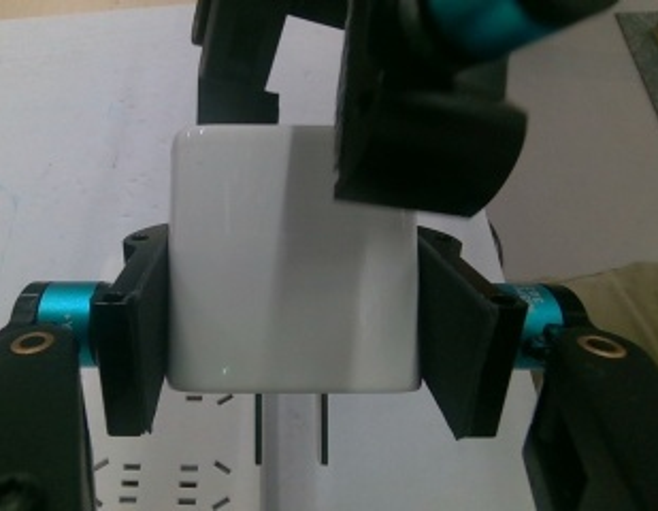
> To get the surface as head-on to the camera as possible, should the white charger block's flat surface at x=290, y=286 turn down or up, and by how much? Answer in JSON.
{"turn": "up", "degrees": 4}
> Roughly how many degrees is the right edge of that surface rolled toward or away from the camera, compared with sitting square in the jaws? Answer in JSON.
{"direction": "toward", "degrees": 1}
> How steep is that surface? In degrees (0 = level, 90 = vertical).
29 degrees.
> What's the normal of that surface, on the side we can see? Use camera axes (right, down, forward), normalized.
[0.16, 0.00, -0.99]
